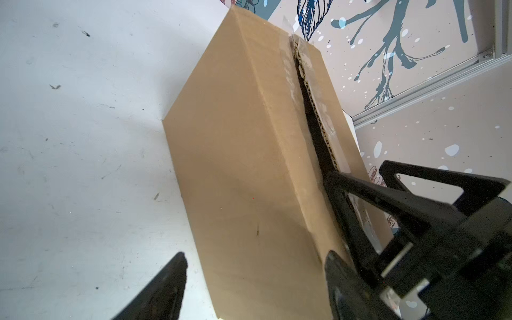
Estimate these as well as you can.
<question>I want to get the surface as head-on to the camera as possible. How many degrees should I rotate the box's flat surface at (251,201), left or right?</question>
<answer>turn it right by 46 degrees</answer>
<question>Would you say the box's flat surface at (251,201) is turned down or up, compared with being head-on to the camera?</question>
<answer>down</answer>
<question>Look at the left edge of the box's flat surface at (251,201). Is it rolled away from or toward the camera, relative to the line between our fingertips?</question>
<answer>away</answer>
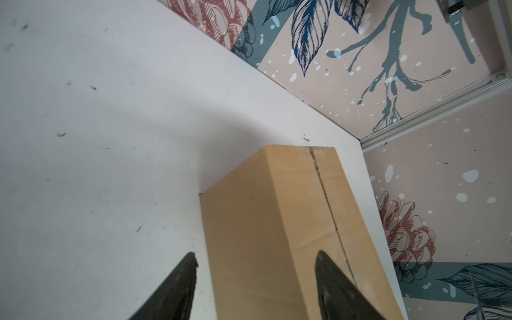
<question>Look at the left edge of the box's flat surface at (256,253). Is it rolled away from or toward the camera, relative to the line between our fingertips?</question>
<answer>away</answer>
